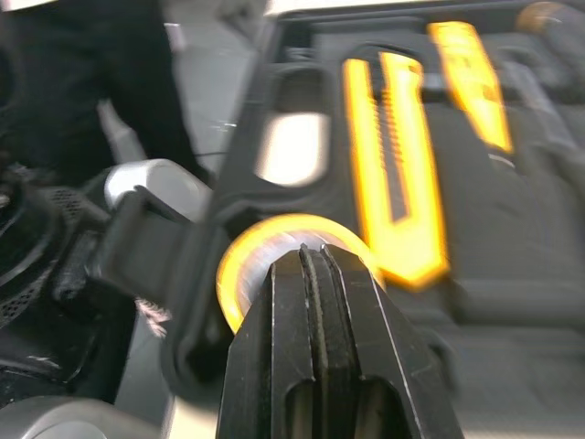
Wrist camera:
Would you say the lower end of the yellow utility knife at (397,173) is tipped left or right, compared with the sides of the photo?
Right
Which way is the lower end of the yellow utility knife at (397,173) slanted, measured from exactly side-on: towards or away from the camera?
Towards the camera
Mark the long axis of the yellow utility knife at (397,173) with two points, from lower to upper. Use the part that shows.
(414,289) and (379,51)
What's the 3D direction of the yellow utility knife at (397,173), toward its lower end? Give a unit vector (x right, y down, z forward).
[-0.08, 0.78, -0.62]
